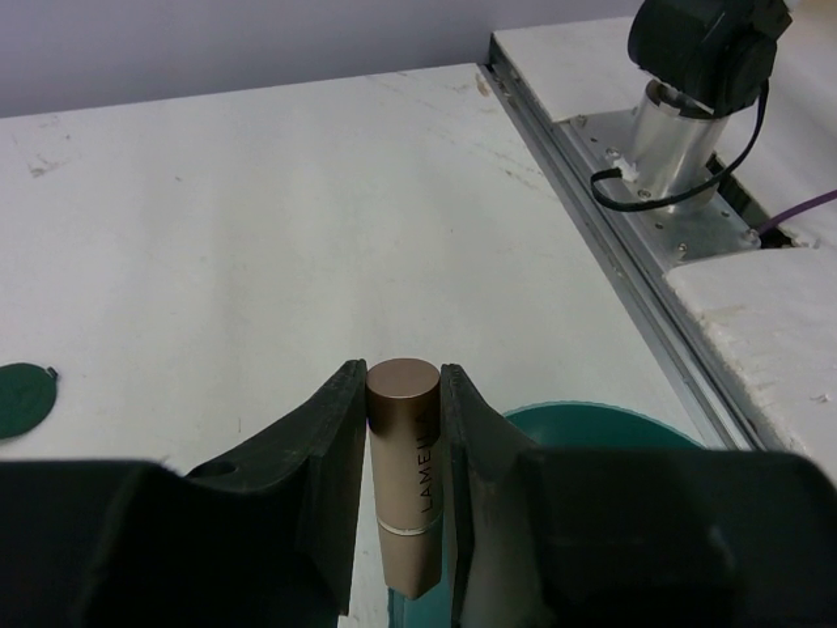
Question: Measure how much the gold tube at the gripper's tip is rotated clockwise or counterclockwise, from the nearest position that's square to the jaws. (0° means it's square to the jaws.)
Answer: 0 deg

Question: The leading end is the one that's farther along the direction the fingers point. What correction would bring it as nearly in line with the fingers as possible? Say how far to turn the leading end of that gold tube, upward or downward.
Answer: turn it 64 deg downward

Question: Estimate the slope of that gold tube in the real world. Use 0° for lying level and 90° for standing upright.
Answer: 62 deg

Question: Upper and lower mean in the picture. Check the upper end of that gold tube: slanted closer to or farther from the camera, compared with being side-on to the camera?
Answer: closer to the camera

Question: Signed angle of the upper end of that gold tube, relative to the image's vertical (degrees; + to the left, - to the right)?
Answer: 2

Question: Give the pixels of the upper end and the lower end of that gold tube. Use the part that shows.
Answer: (405,358) and (412,598)

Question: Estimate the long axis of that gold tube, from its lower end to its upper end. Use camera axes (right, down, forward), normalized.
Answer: (-0.01, -0.91, -0.41)

